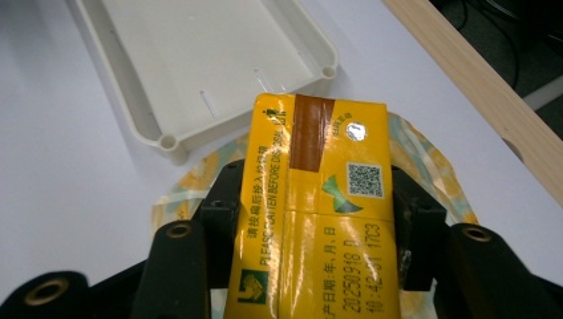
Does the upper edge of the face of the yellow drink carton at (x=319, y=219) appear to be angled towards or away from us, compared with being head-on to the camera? away
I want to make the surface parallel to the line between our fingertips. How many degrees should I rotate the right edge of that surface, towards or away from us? 0°
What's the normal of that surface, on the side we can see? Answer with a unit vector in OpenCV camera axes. [0.01, -0.41, -0.91]
